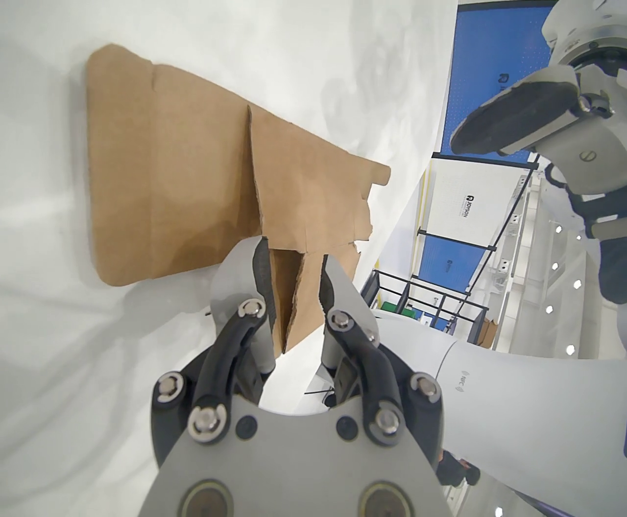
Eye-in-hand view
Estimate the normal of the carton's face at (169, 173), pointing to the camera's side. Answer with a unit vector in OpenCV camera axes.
(0.83, 0.30, -0.47)
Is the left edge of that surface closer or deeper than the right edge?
Closer
